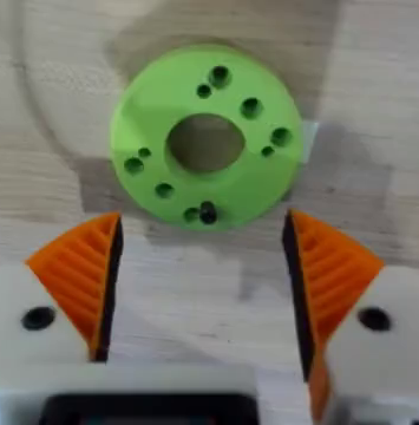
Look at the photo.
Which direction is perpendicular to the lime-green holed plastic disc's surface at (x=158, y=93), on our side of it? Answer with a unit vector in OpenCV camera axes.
[-0.01, 0.51, -0.86]
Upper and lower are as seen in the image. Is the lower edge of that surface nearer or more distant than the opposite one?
more distant
